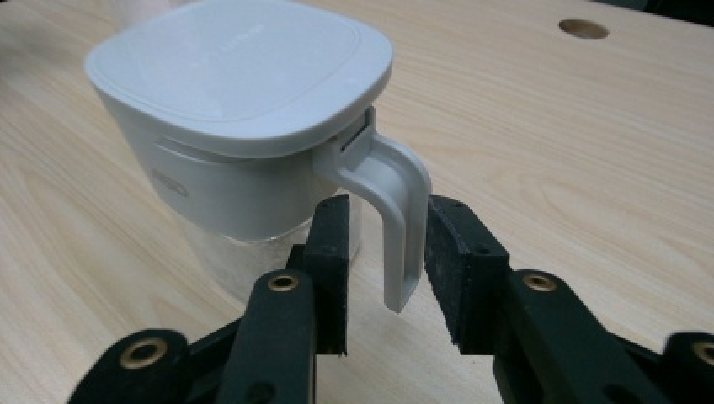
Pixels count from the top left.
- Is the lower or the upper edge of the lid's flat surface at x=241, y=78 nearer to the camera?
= lower
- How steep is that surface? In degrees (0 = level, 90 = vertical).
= 2°
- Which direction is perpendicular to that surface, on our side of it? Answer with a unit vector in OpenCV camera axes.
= [0.04, -0.66, -0.75]
